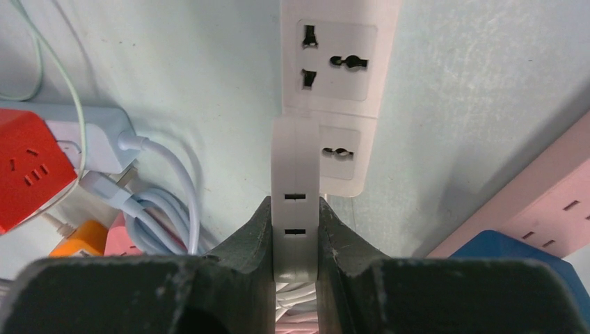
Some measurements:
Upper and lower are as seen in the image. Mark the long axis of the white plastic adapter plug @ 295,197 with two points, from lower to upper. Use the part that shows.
296,281 and 294,116
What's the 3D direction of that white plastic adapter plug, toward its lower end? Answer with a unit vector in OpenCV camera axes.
x=0.01, y=0.94, z=0.34
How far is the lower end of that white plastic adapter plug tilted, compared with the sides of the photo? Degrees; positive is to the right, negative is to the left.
1
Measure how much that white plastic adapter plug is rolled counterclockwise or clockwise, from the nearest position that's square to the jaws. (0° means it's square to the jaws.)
0 degrees.
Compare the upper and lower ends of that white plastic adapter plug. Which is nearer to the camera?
The upper end.
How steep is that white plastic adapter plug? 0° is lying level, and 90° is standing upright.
18 degrees.
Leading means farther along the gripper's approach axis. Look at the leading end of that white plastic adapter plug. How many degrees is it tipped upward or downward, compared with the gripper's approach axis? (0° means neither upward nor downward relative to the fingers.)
Upward by 59 degrees.
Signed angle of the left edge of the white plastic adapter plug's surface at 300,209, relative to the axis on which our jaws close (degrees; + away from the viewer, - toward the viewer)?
-7
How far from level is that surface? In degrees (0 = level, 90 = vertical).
27 degrees.
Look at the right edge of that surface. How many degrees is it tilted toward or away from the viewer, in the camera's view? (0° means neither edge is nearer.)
Away from the viewer by 9 degrees.
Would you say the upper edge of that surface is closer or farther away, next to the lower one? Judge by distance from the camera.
Closer.
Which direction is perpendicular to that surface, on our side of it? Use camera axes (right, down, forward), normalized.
x=0.12, y=0.33, z=-0.94
